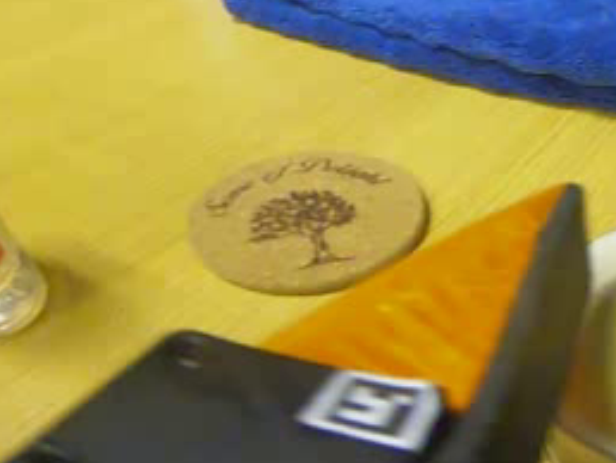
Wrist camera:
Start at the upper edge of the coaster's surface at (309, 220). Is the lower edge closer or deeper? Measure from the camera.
closer
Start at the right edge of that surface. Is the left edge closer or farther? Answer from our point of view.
farther
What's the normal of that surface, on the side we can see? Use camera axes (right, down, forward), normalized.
[-0.27, -0.75, -0.61]
